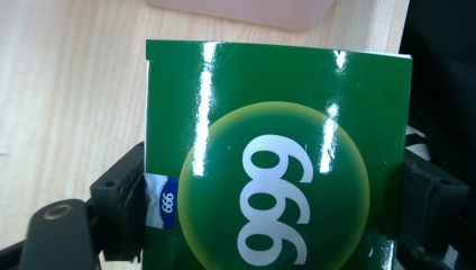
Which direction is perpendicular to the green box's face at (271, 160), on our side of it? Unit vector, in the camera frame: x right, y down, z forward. x=-0.01, y=0.05, z=-1.00
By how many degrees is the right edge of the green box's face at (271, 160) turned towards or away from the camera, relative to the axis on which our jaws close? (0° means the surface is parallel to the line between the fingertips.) towards by 1°
